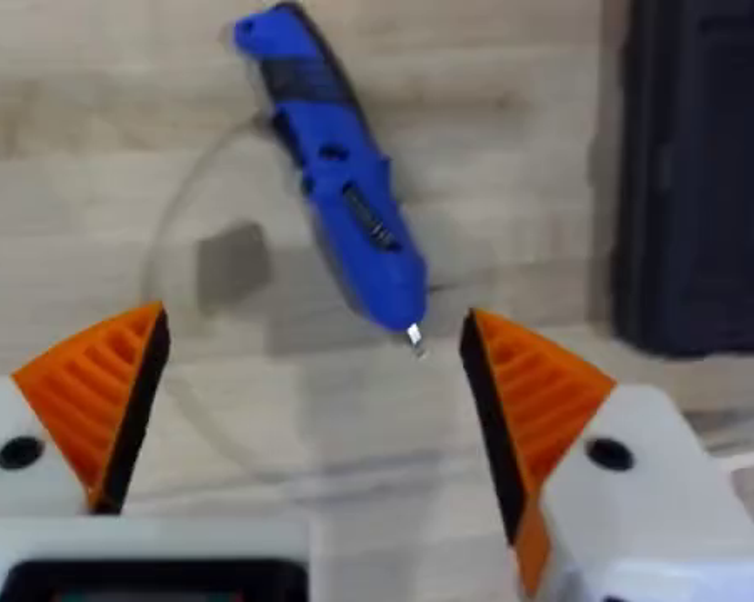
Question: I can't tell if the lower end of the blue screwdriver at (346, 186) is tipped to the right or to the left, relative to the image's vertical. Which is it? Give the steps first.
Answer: Ends: lower (412, 356); upper (274, 3)
Result: right

